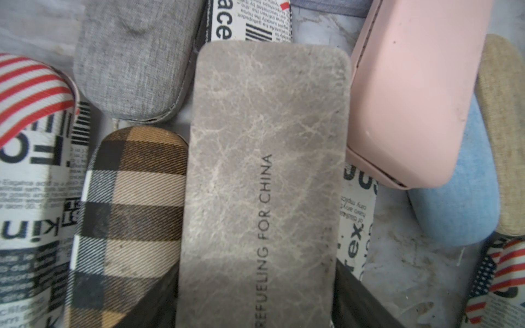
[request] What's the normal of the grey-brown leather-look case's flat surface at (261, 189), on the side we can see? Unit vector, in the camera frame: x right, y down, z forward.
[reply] (0.03, 0.00, -1.00)
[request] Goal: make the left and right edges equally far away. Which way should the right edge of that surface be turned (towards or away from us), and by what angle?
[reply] turn it towards us by 1°
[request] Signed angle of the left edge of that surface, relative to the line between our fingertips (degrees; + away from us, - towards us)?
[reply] -1
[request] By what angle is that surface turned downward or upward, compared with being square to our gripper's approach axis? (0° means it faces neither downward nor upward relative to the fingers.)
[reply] upward by 27°
